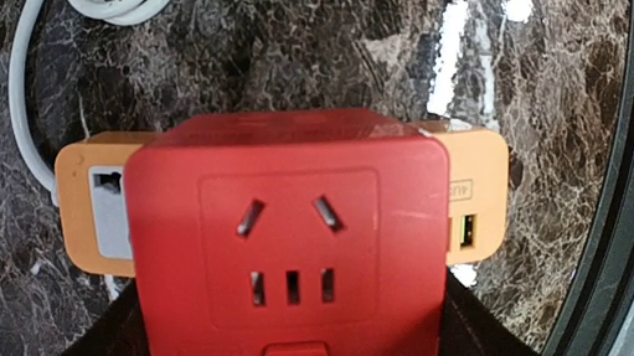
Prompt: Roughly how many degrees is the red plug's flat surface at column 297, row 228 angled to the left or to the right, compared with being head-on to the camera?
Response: 3 degrees right

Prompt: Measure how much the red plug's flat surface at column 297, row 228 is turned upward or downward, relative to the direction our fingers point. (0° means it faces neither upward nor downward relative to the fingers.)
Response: 26 degrees up

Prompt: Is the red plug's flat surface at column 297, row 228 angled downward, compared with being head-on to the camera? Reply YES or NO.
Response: YES

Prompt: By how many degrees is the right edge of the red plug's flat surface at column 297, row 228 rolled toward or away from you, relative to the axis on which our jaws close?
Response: 3 degrees away

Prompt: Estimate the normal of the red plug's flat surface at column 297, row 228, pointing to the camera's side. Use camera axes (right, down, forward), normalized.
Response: [0.10, 0.24, -0.97]

